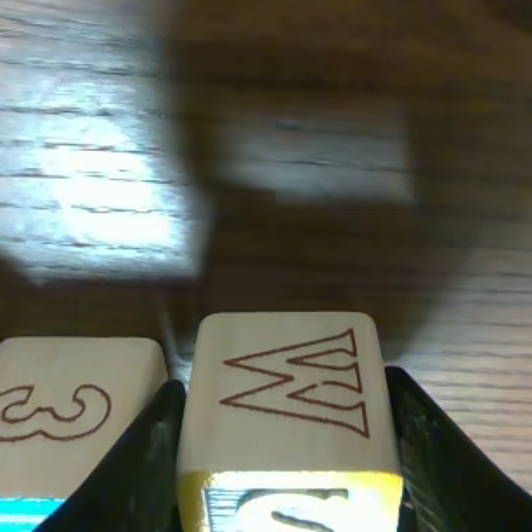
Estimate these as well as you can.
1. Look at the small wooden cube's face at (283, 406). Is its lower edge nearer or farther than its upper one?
Nearer.
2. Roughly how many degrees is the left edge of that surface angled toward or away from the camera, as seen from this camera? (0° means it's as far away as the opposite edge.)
Away by 1 deg.
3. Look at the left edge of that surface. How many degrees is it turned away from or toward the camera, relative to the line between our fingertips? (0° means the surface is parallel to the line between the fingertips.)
Away by 2 deg.
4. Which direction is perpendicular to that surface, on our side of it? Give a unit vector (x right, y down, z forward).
[-0.03, -0.76, -0.65]
